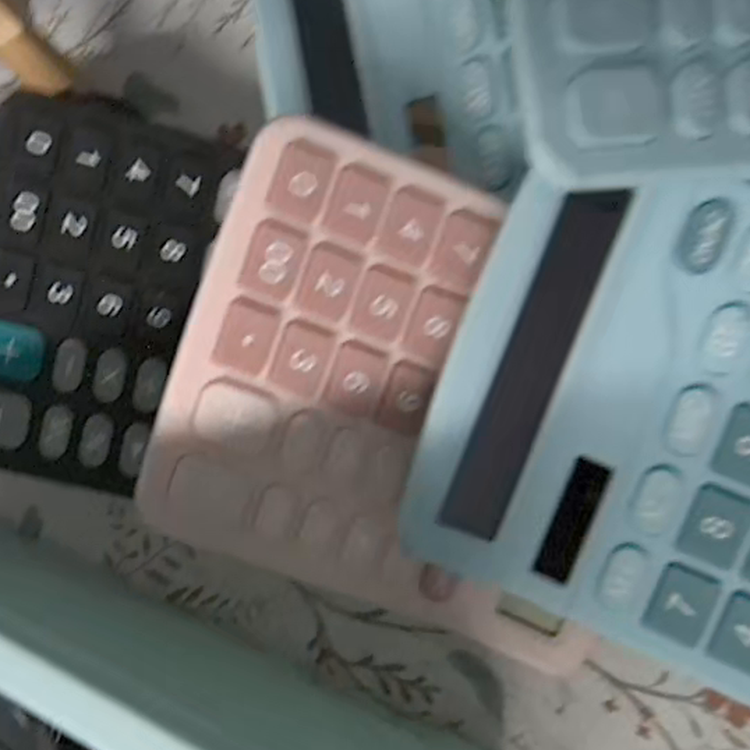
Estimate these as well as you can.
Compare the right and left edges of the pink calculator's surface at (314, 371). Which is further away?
Right
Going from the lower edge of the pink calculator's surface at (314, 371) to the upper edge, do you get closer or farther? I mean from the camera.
Closer
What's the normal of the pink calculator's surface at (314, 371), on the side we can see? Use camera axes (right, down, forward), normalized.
(0.26, 0.15, -0.95)
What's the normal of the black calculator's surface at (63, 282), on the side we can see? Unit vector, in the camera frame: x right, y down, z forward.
(0.31, 0.09, -0.94)
